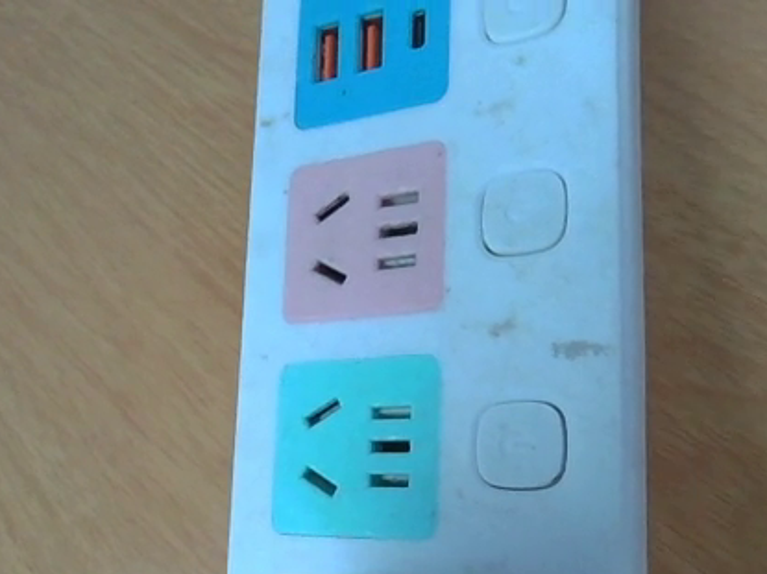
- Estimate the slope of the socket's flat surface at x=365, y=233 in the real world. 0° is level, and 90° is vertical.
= 1°
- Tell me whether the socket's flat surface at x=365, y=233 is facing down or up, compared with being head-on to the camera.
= Up
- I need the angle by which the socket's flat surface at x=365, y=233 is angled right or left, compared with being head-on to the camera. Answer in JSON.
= {"direction": "left", "degrees": 26}
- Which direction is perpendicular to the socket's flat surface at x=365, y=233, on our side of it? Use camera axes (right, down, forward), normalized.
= (-0.38, -0.33, -0.87)
